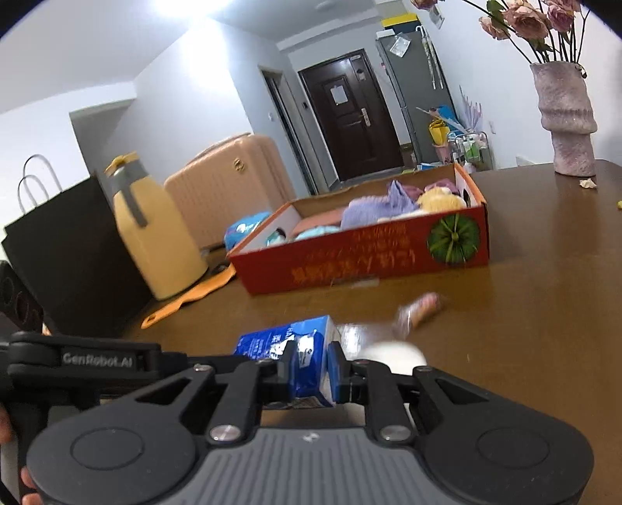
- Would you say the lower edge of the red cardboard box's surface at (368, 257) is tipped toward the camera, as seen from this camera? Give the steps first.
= Normal (right, down, forward): x=-0.31, y=0.50, z=-0.81
Result: No.
